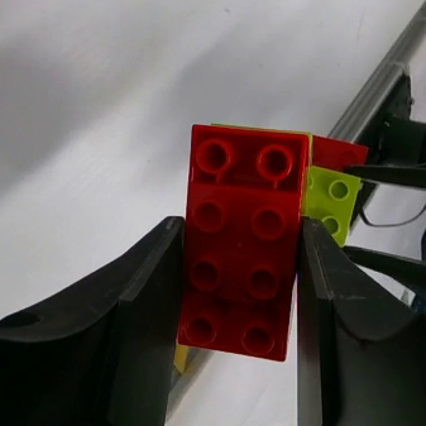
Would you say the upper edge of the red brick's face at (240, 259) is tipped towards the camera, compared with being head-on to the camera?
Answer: yes
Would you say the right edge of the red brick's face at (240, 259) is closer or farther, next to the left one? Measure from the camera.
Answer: closer
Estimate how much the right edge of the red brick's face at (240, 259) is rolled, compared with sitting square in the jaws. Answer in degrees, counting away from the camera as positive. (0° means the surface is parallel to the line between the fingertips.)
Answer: -6
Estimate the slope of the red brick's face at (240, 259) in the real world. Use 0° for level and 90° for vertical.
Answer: 62 deg
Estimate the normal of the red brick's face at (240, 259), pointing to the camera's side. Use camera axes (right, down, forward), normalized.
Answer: x=-0.19, y=0.20, z=-0.96
